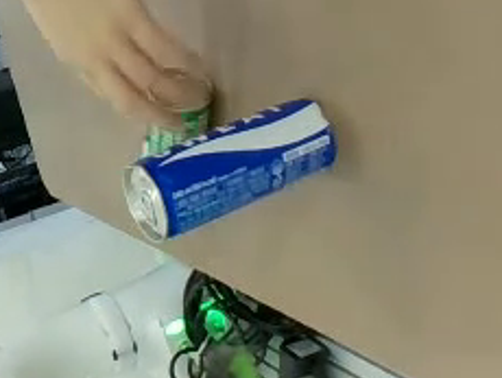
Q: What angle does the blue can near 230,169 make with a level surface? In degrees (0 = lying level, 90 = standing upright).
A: 86 degrees
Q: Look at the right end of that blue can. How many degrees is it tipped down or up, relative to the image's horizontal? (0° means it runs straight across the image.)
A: 25 degrees up
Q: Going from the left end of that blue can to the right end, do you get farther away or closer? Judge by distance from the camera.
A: Farther away
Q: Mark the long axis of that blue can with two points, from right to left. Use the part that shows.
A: 328,123 and 131,214
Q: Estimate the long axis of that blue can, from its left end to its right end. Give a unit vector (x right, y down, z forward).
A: x=0.81, y=-0.38, z=0.45
